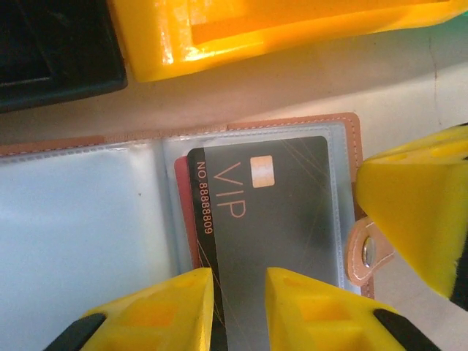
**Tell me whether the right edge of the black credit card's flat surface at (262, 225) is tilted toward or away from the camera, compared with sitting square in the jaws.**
away from the camera

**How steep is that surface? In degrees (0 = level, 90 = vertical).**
1 degree

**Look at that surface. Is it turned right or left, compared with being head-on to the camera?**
right

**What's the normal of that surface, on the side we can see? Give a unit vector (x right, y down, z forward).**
[0.28, 0.03, -0.96]

